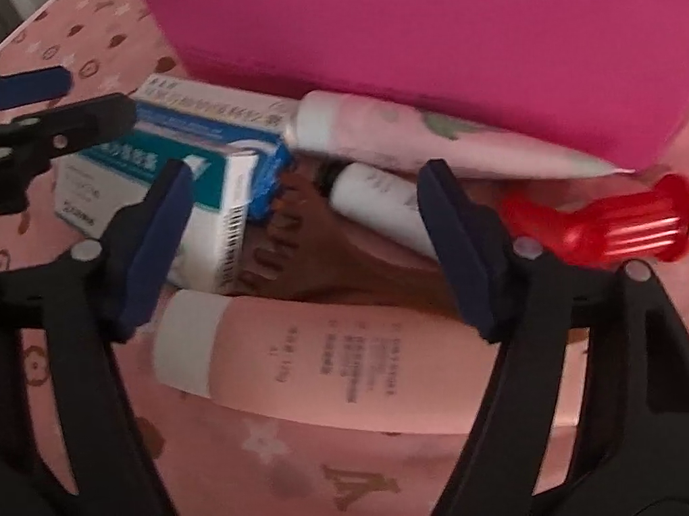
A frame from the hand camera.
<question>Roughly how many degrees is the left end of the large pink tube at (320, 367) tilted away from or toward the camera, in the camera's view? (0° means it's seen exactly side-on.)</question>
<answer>Away from the camera by 6°</answer>
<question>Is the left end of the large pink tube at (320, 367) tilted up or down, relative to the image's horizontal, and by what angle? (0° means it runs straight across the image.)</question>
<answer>Up by 8°</answer>
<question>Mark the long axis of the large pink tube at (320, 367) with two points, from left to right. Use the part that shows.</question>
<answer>(151, 327) and (493, 374)</answer>
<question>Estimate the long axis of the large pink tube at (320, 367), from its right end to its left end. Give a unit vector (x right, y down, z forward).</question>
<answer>x=-0.99, y=-0.11, z=0.08</answer>
